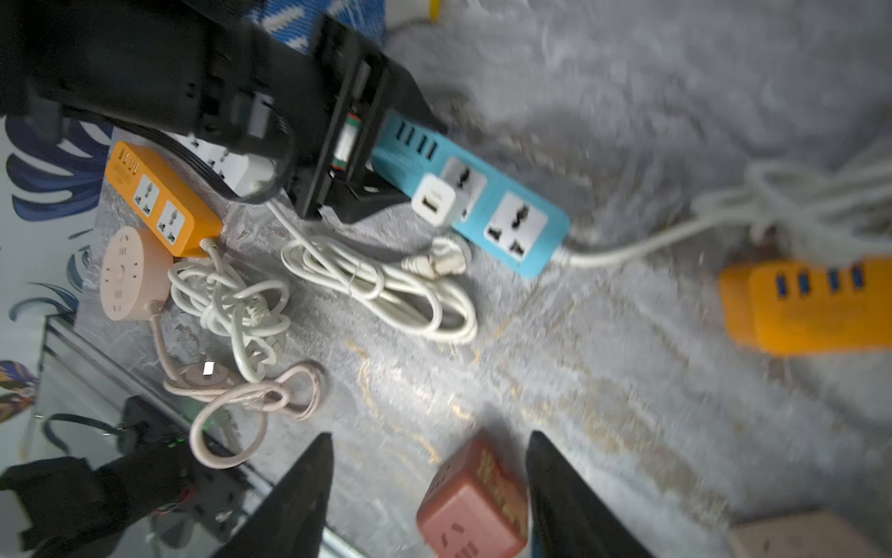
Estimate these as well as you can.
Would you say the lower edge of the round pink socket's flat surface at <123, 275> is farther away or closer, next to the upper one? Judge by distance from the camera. Closer.
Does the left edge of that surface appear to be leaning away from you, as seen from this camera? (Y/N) Y
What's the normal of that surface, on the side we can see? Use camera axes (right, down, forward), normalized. (-0.40, -0.08, -0.91)
